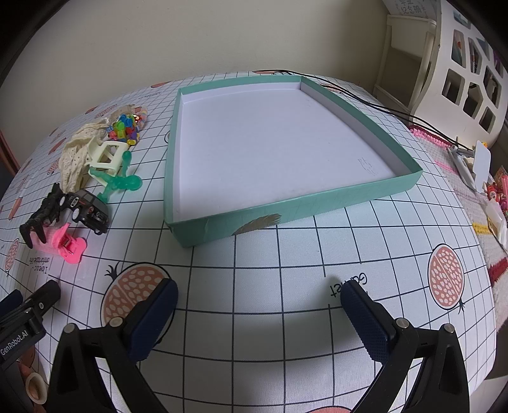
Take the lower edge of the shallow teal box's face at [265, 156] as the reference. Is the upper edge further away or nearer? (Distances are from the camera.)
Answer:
further away
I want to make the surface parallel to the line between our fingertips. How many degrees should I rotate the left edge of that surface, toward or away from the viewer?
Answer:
0 deg
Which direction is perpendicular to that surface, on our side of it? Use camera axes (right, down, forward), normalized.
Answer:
x=-0.02, y=-0.62, z=-0.79
